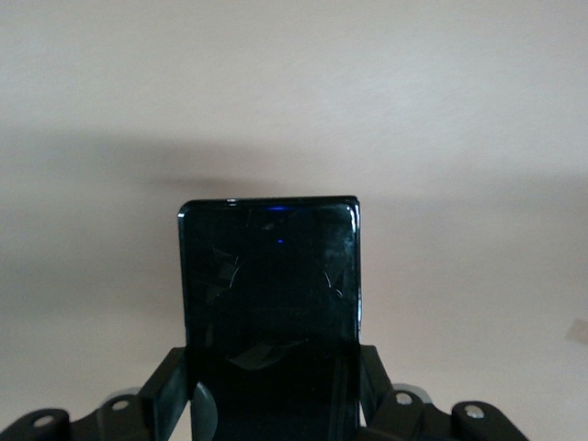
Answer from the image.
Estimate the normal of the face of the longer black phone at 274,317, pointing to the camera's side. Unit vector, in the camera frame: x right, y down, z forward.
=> x=-0.02, y=0.08, z=-1.00
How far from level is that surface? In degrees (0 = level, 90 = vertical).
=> 11°.
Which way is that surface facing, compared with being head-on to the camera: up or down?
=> Down.
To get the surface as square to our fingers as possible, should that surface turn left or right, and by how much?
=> 0°.
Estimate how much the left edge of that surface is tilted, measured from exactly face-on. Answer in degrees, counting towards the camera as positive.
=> -4
